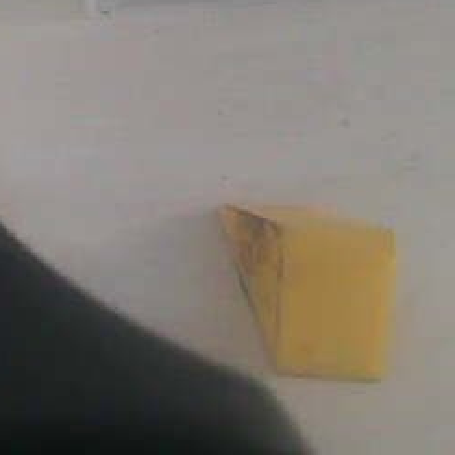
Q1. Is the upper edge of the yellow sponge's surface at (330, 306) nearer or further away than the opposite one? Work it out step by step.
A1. Normal (right, down, forward): [0.16, 0.40, -0.90]
Result: nearer

